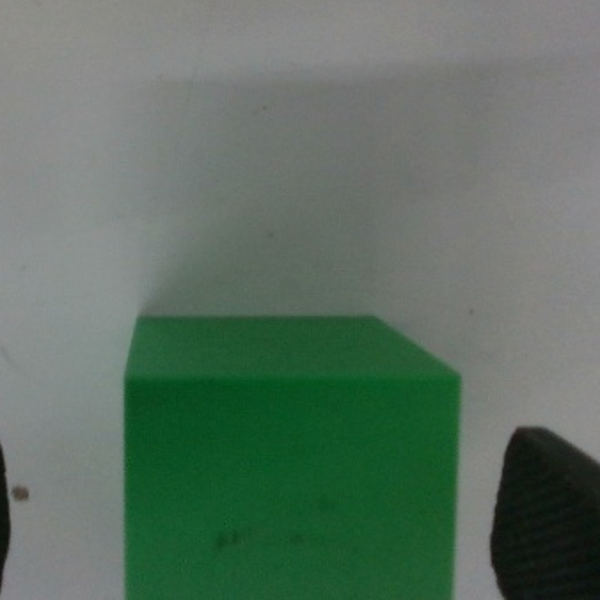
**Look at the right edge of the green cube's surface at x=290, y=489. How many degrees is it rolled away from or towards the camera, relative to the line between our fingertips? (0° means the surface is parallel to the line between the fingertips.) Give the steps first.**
Normal (right, down, forward): (0.21, 0.17, -0.96)
Line between the fingertips: (0.99, 0.01, 0.11)
Result: 6° away from the camera

